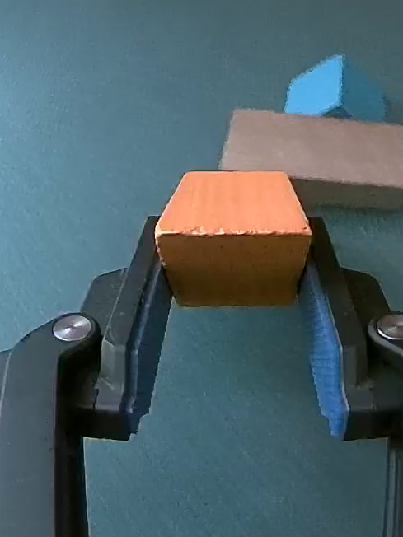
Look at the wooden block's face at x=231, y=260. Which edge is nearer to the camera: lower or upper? upper
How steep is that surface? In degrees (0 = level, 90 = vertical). 76 degrees
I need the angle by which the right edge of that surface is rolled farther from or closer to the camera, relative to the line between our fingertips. 0 degrees
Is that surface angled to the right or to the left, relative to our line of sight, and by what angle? left by 1 degree
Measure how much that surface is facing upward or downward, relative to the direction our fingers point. down by 12 degrees
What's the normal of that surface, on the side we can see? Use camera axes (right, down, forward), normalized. (-0.06, 0.74, -0.67)
